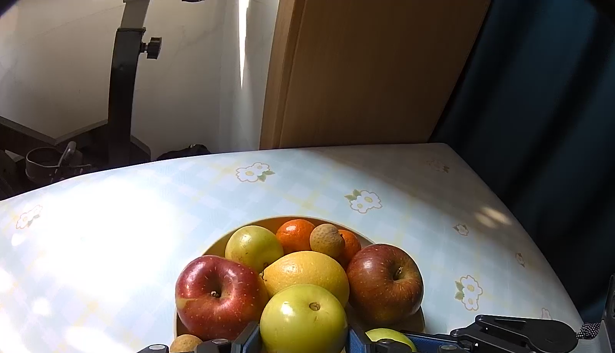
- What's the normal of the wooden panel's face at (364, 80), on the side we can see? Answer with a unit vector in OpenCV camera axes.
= x=0.36, y=0.62, z=-0.69
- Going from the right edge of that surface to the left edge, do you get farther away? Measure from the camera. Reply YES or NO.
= NO
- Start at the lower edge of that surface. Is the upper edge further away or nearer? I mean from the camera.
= Nearer
